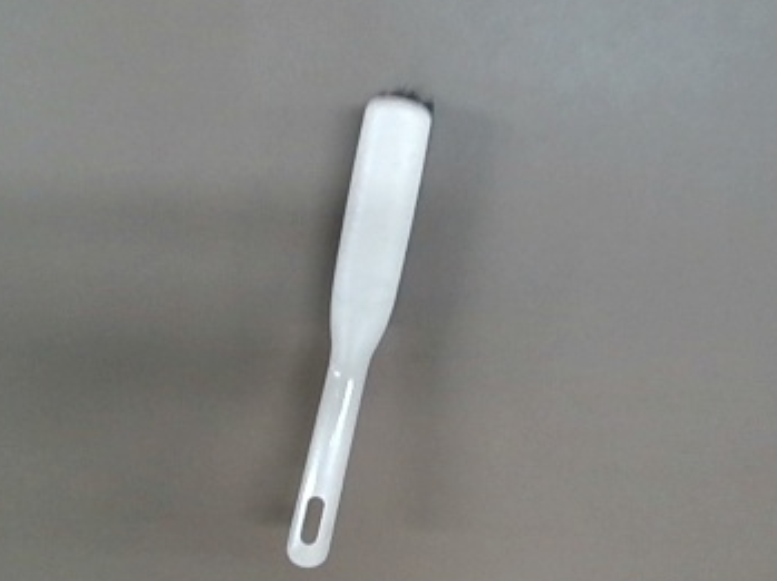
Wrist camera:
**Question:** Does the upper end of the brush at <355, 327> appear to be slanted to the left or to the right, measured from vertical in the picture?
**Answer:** Right

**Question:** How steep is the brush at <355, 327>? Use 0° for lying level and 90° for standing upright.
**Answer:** 1 deg

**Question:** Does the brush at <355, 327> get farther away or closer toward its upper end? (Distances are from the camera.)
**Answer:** Closer

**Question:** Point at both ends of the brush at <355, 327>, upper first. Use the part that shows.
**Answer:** <404, 95> and <305, 567>

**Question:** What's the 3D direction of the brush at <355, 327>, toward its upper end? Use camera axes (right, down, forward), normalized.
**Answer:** x=0.21, y=-0.95, z=-0.23

